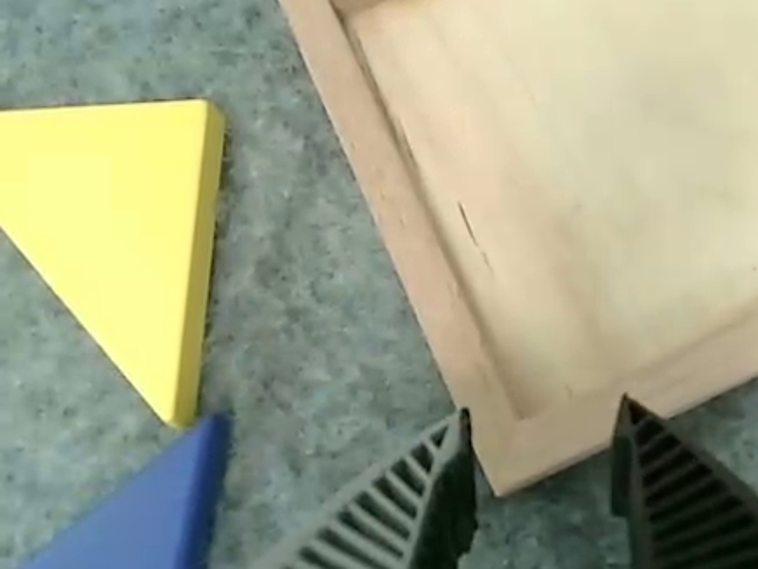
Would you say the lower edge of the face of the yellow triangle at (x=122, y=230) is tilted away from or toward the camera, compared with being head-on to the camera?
Toward

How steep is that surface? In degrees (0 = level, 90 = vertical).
2°

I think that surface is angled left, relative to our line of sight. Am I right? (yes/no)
Yes

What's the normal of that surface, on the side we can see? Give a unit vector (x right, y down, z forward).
[-0.32, -0.26, -0.91]

